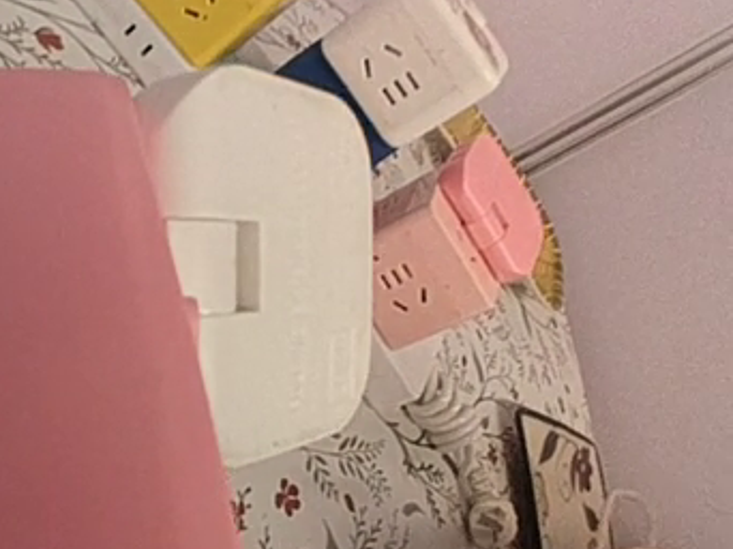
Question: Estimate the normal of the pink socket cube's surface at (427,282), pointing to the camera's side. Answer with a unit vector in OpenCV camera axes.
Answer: x=-0.25, y=0.47, z=-0.85

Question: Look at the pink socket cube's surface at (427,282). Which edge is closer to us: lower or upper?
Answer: Upper

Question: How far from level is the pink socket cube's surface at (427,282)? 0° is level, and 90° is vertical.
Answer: 90 degrees

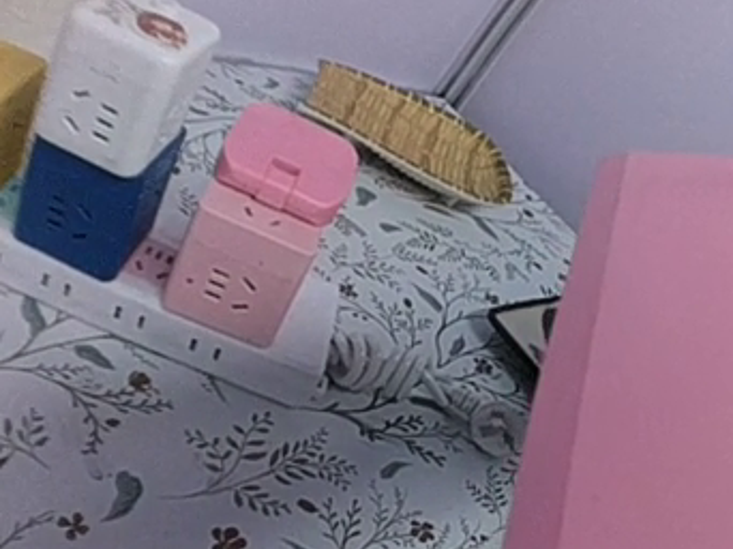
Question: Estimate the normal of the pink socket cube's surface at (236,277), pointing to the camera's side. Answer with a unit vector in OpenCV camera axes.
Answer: x=-0.07, y=0.54, z=-0.84

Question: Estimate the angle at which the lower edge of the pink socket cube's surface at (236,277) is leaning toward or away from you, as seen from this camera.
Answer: Away by 34 degrees

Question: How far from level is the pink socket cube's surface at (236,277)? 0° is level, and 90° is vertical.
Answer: 90 degrees

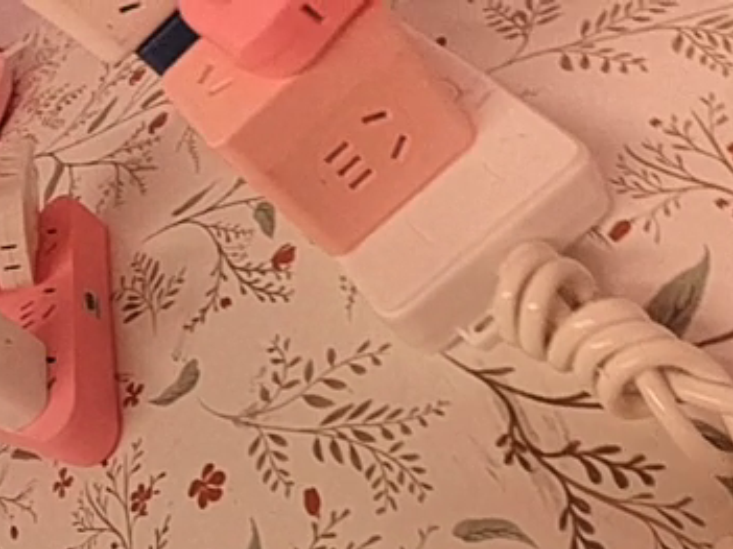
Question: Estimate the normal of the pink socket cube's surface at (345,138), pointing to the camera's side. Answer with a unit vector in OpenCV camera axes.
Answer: x=0.44, y=0.56, z=-0.70

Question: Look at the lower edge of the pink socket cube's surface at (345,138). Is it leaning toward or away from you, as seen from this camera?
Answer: Away

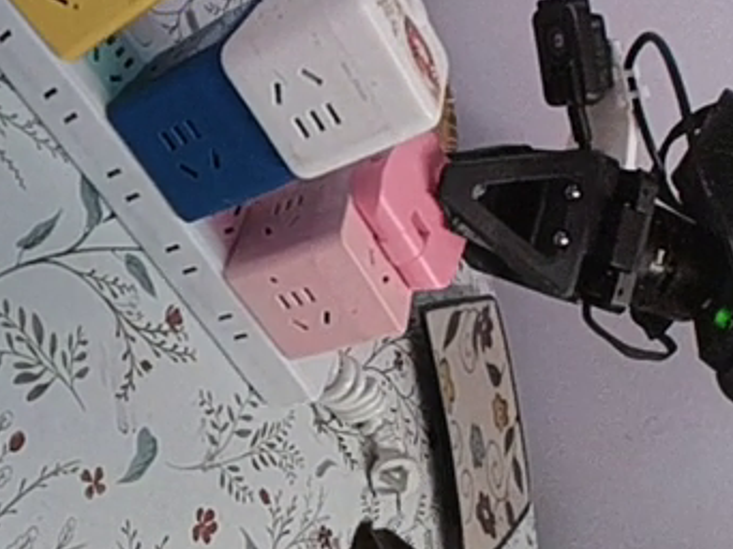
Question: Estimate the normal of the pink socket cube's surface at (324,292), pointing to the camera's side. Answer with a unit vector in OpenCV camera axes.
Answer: x=-0.11, y=0.70, z=-0.70

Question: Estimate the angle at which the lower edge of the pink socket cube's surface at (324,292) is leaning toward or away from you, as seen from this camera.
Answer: Away by 46 degrees

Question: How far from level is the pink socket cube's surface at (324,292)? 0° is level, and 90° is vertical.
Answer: 89 degrees

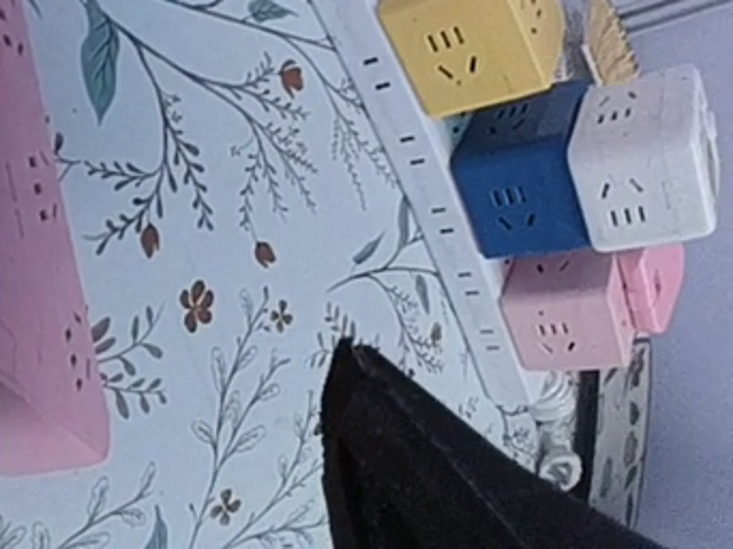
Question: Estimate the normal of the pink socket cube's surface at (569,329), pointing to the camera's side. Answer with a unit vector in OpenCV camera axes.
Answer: x=-0.38, y=0.68, z=-0.62

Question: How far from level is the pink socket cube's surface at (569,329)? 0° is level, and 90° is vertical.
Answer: 90 degrees

